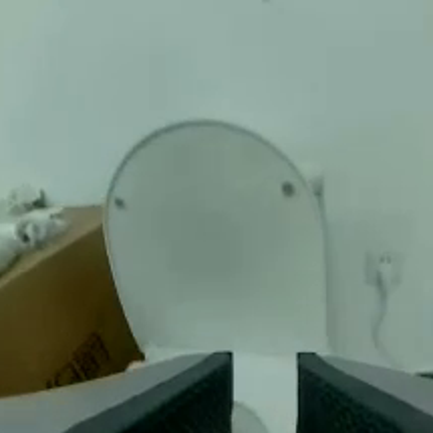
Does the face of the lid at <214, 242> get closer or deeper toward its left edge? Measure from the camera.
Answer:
deeper
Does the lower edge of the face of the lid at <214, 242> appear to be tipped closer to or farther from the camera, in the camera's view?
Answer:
farther
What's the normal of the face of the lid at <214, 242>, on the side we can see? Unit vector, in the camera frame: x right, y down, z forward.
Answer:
x=-0.37, y=0.25, z=-0.90
